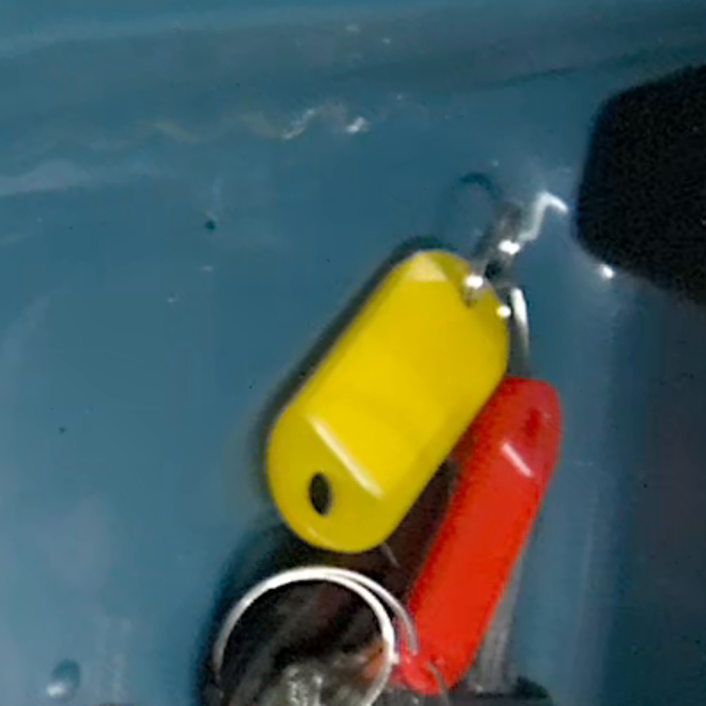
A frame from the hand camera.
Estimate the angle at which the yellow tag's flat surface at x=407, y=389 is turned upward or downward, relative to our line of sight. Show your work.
Normal (right, down, forward): x=0.79, y=-0.07, z=-0.61
Result: 5° up
